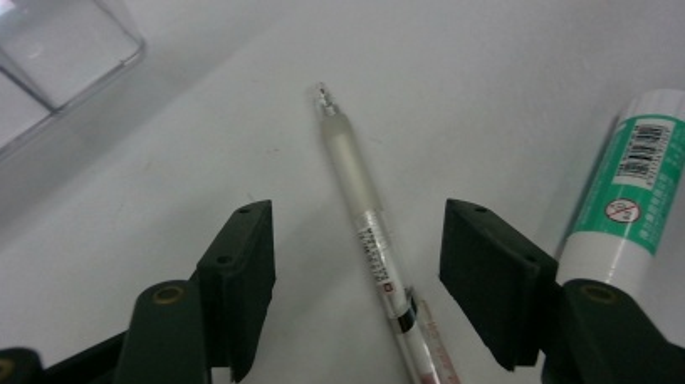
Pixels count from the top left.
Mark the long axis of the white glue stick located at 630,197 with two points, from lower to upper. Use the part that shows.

597,295 and 666,89

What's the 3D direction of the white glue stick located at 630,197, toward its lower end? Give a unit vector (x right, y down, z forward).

(-0.49, 0.81, -0.32)

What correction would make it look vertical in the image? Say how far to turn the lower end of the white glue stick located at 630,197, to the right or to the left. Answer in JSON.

{"turn": "right", "degrees": 18}

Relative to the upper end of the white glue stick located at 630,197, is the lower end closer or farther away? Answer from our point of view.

Closer.

